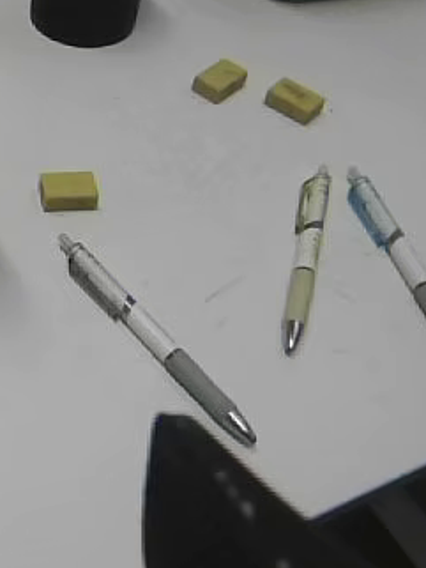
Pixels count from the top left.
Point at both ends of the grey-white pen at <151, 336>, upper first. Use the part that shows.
<55, 239> and <255, 442>

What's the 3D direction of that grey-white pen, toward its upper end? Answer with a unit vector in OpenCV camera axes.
(-0.68, -0.65, 0.35)

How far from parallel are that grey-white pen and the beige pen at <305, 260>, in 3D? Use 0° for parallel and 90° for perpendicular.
55 degrees

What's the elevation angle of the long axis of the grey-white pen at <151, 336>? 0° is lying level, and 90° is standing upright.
0 degrees

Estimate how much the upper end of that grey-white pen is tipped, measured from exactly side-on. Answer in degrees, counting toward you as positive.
-21

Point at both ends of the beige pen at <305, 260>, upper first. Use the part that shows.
<319, 164> and <291, 355>

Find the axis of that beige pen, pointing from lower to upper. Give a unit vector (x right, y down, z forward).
(0.17, -0.69, 0.71)

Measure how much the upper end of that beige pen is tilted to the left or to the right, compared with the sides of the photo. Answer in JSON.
{"direction": "right", "degrees": 8}

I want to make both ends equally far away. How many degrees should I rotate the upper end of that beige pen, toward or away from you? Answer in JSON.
{"turn": "toward", "degrees": 48}

